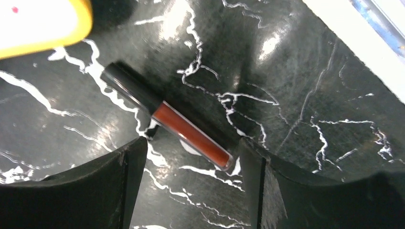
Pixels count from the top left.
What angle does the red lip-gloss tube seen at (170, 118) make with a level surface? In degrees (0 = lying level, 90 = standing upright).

2 degrees.

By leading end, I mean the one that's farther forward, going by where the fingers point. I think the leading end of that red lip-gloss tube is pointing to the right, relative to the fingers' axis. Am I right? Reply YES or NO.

NO

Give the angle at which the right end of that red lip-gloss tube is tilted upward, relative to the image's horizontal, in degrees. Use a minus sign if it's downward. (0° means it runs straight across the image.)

-38

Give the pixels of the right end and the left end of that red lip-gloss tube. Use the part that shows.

(230, 165) and (105, 68)

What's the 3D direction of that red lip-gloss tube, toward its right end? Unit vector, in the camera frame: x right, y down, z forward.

x=0.75, y=0.62, z=0.23

